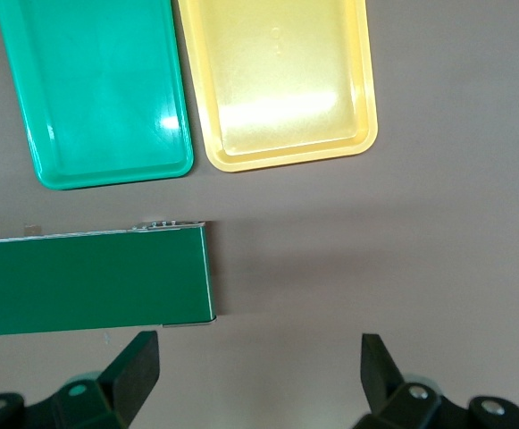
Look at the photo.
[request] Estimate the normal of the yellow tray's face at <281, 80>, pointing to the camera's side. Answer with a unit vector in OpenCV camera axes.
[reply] [-0.09, 0.18, -0.98]
